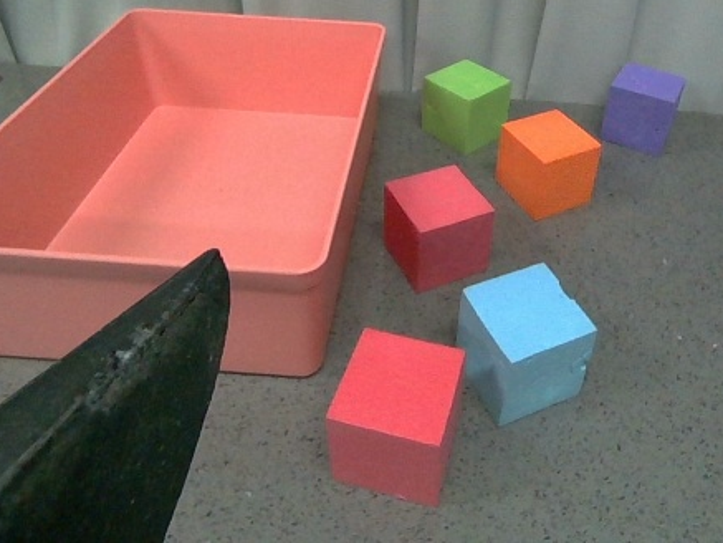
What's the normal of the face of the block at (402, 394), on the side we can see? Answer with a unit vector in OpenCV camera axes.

(-0.02, -0.70, -0.72)

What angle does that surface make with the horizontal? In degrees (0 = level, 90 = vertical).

2 degrees

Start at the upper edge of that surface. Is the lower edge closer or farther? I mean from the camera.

Closer

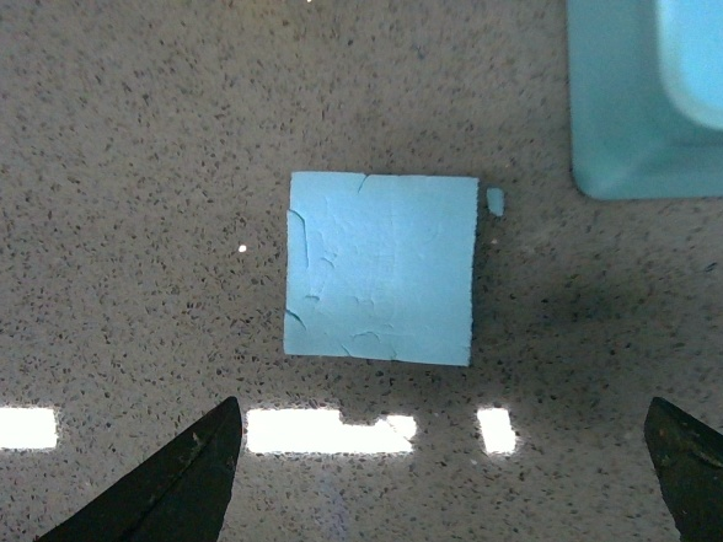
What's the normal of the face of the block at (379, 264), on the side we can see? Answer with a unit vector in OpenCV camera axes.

(-0.17, -0.10, -0.98)

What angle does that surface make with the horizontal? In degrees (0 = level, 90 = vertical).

1 degree

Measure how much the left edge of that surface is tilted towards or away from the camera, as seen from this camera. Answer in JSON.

{"direction": "away", "degrees": 8}

